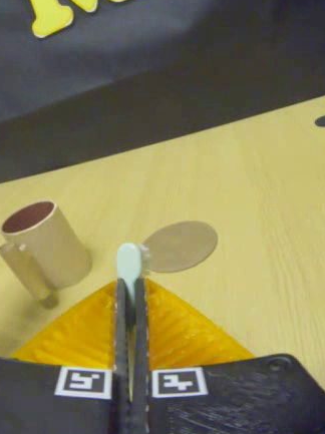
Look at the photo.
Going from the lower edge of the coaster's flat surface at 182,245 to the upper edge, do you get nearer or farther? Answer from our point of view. Farther
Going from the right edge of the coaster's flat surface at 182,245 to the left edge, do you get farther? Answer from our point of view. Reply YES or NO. YES
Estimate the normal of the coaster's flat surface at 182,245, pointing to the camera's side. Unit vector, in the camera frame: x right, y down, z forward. x=-0.33, y=-0.77, z=-0.54
